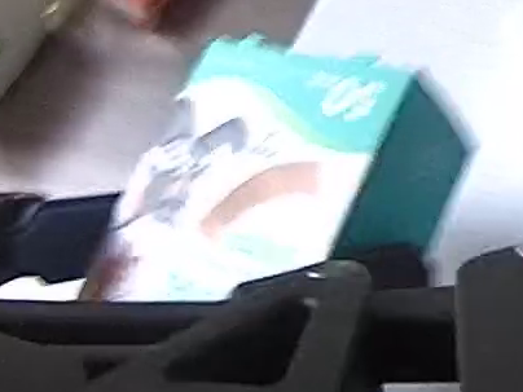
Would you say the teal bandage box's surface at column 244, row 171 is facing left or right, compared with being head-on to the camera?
left
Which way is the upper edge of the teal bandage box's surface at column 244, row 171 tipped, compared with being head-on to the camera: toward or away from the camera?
away from the camera
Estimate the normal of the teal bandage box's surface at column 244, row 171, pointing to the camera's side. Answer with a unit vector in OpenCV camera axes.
(-0.57, -0.48, -0.67)
